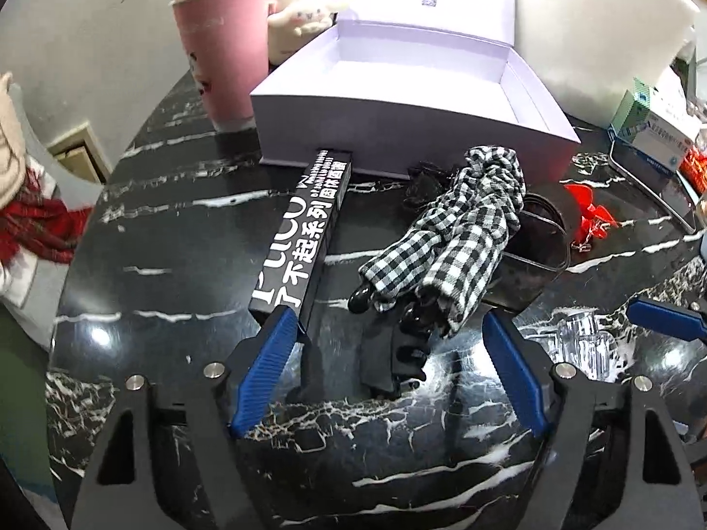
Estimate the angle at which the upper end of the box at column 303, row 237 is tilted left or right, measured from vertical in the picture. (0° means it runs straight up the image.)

20° right

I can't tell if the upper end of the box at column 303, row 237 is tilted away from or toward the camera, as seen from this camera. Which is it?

Away

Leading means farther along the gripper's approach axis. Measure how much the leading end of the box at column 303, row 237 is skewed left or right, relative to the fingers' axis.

10° right

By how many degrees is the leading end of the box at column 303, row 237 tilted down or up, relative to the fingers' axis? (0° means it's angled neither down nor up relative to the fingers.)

36° up

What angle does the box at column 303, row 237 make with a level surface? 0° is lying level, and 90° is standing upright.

0°

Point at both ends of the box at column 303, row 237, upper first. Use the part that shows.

column 339, row 149 and column 273, row 328

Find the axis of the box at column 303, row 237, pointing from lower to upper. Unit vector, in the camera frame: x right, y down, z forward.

[0.20, -0.84, 0.51]

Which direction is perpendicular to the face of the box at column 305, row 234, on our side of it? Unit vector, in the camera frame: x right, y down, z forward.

[0.00, -0.53, -0.85]

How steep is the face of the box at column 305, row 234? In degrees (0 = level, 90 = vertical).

1°

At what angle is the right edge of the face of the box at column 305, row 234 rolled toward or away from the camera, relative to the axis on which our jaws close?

4° away

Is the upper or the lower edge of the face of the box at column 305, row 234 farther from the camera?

Upper

